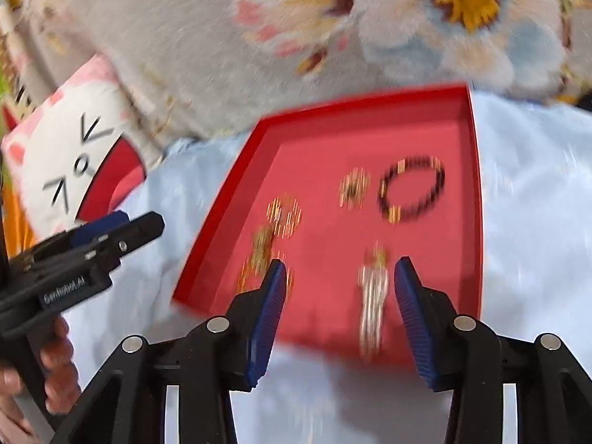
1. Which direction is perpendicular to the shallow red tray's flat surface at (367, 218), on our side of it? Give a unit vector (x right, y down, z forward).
(-0.47, -0.51, -0.72)
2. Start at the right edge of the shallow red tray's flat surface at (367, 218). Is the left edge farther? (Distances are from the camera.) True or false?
true
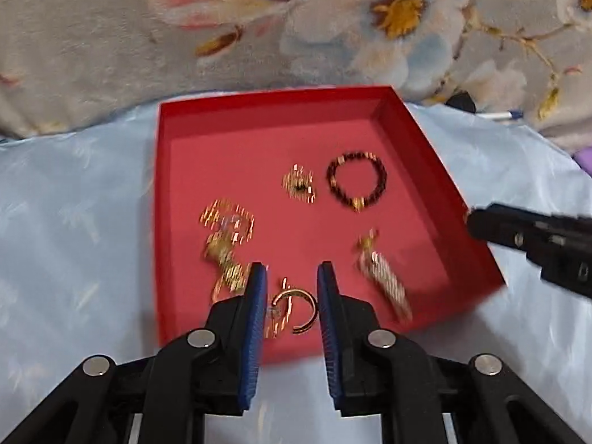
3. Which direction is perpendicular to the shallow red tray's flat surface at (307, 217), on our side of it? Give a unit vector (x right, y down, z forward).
(0.09, -0.54, -0.83)
